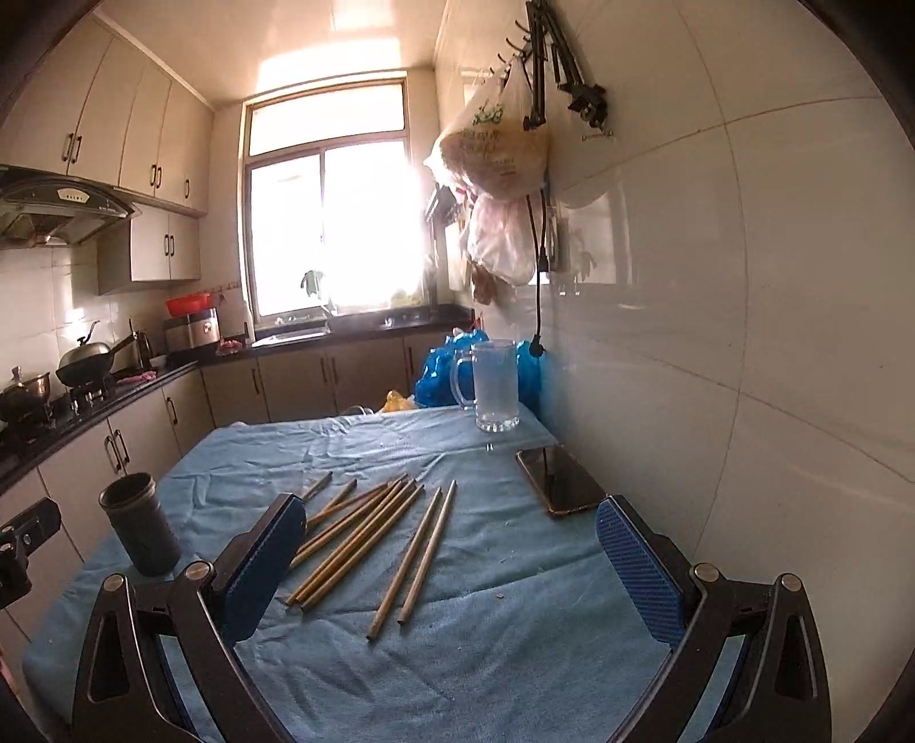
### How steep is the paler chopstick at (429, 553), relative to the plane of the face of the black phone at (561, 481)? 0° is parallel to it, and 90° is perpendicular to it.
2°

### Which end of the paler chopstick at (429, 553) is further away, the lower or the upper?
upper

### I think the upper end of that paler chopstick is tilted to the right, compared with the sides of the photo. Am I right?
yes

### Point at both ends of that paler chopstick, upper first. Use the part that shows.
(455, 481) and (401, 624)

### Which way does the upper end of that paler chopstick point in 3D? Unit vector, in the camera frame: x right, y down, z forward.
[0.18, -0.25, 0.95]

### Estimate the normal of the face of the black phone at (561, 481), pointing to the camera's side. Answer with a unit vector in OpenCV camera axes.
[-0.13, -0.96, -0.26]

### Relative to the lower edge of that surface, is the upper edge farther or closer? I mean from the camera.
farther

